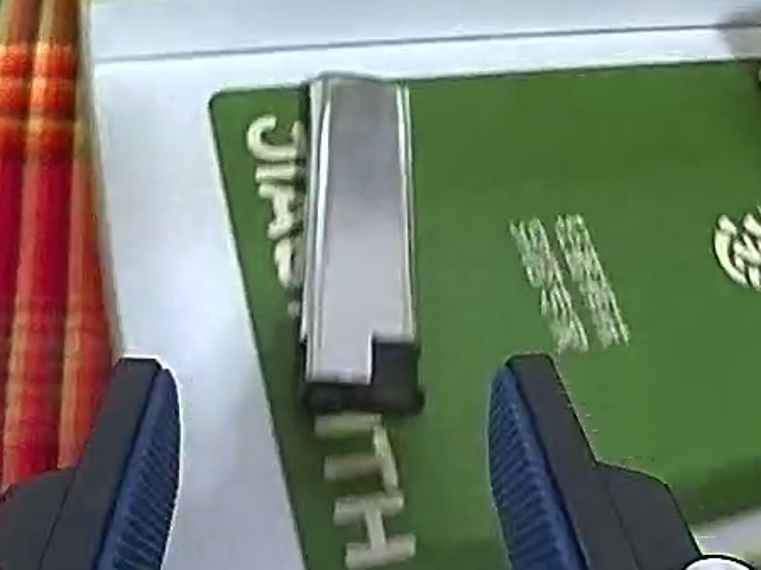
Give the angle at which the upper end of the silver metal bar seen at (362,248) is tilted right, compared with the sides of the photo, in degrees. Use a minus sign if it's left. 1
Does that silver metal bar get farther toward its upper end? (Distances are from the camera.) Yep.
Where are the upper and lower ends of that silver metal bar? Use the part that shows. (365,78) and (359,418)
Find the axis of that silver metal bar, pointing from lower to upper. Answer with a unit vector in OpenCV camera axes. x=0.00, y=-0.84, z=0.55
